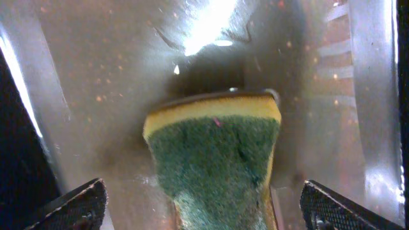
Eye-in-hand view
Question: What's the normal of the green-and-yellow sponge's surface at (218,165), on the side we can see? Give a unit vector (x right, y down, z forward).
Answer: (-0.06, 0.22, -0.97)

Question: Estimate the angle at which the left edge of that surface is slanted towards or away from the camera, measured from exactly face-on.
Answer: 0°.

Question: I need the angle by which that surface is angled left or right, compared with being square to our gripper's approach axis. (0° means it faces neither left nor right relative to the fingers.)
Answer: Left by 3°.

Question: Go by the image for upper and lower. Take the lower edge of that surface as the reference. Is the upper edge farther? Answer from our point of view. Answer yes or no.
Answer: No.

